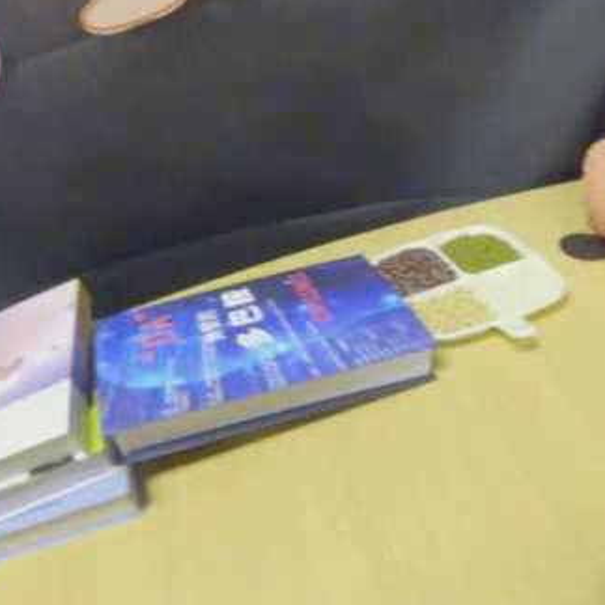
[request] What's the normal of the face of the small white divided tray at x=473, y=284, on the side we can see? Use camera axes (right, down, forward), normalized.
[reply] x=-0.21, y=-0.82, z=-0.52
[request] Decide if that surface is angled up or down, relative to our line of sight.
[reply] Up
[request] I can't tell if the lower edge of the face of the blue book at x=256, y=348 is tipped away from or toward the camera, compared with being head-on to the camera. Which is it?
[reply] Toward the camera
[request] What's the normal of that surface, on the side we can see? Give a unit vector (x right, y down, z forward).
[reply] x=-0.11, y=-0.84, z=-0.53
